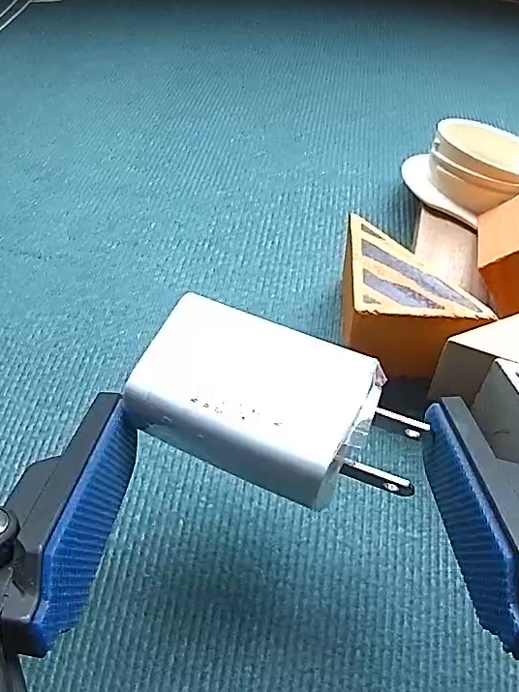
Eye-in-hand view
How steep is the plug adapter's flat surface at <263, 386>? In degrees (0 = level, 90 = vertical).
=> 7 degrees.
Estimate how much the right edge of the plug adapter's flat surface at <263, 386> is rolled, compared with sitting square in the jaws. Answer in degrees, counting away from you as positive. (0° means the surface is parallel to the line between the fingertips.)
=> -2
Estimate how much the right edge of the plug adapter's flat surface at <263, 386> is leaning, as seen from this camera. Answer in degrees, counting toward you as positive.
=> 2
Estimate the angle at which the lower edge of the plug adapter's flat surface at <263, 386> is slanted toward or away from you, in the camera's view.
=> 27 degrees toward.
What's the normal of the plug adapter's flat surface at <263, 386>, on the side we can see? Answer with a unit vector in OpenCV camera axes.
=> [-0.04, -0.51, -0.86]
